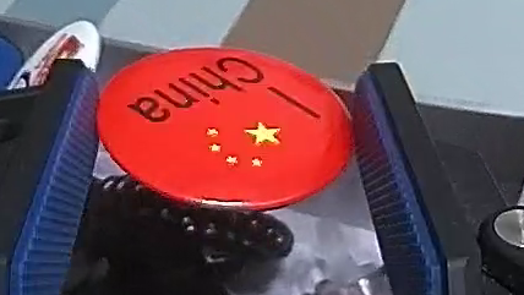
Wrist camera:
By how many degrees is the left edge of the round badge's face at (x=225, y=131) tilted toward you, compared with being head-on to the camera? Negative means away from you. 4
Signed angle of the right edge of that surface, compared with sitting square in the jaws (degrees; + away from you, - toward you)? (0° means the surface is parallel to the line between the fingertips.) 3
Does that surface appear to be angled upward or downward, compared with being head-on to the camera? up
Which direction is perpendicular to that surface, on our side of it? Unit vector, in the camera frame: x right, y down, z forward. (0.08, -0.69, -0.72)
